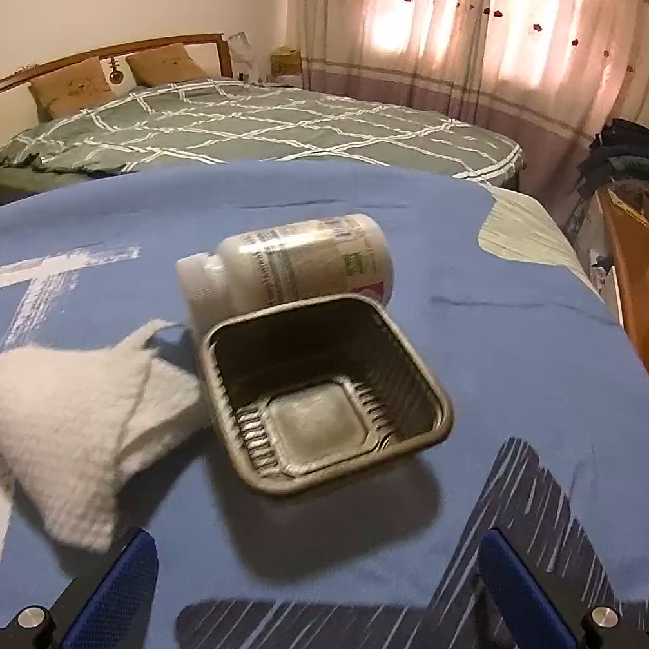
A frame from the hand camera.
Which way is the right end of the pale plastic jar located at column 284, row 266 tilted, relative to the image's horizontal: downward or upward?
upward
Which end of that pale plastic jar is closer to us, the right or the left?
the left end
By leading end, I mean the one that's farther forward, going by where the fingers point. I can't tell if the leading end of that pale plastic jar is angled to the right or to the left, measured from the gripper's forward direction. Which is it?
to the right
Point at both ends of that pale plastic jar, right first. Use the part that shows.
column 389, row 246 and column 181, row 294
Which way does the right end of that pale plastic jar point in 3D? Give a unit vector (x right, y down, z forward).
[0.93, -0.24, 0.28]
